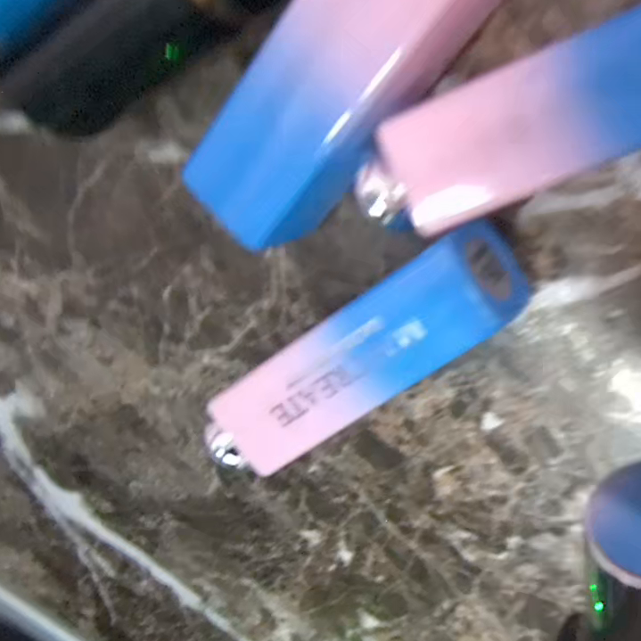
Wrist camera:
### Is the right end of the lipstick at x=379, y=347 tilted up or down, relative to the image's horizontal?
Up.

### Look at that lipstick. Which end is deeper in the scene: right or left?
Left.

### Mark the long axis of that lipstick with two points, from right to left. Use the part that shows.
x=512, y=253 and x=217, y=462

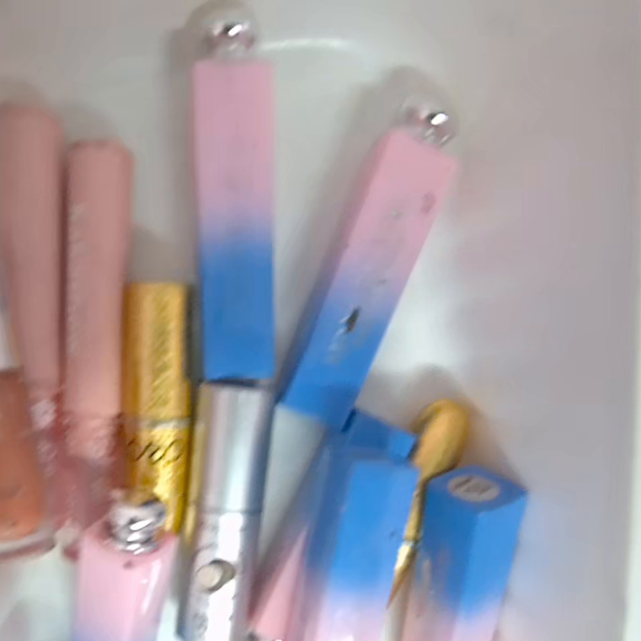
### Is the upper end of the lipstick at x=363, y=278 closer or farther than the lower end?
Farther.

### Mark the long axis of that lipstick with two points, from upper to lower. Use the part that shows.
x=428, y=105 and x=310, y=419

